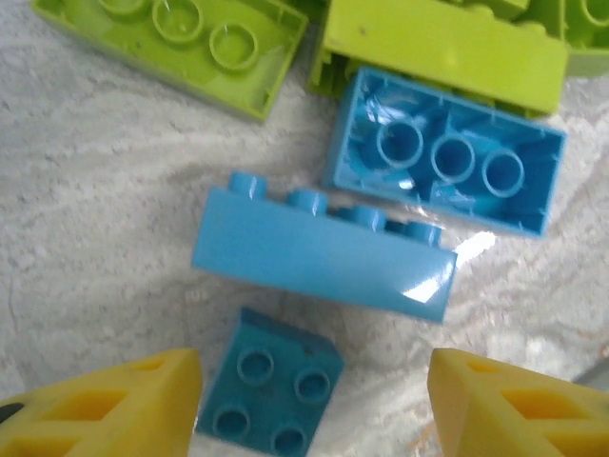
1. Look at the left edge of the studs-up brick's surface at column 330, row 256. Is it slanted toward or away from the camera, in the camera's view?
Toward
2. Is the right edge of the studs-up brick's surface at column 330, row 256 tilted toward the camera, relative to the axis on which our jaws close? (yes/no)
No
